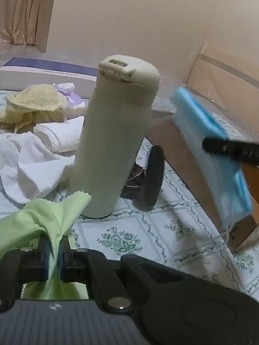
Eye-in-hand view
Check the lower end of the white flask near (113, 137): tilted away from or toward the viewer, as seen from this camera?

away from the viewer

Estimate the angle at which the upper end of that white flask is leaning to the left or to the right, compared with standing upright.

to the left by 1 deg

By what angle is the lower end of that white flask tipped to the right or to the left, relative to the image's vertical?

to the left by 17 deg

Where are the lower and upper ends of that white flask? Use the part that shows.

(86, 216) and (135, 57)

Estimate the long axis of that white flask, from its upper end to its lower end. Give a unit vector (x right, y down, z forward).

[-0.34, 0.81, 0.48]

